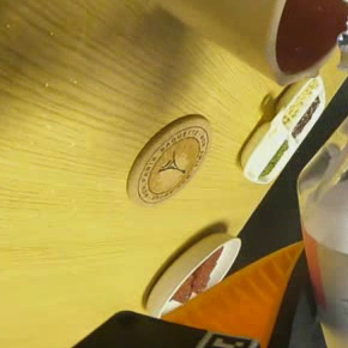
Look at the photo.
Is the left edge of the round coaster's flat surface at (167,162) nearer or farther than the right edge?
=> nearer
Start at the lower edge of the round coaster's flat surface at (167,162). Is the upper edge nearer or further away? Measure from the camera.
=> nearer
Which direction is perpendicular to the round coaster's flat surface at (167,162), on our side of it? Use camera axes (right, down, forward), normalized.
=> x=0.71, y=0.51, z=-0.49
